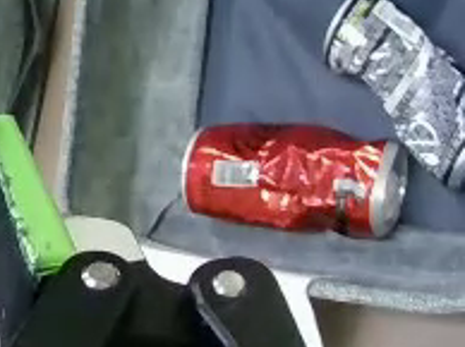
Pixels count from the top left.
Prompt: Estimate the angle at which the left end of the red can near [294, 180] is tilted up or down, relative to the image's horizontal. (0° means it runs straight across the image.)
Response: Up by 5 degrees.

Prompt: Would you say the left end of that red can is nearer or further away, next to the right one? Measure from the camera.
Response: Further away.

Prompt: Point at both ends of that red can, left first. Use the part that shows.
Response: [182, 169] and [404, 189]

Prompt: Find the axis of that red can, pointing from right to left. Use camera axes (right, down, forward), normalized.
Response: (-0.92, -0.12, 0.37)

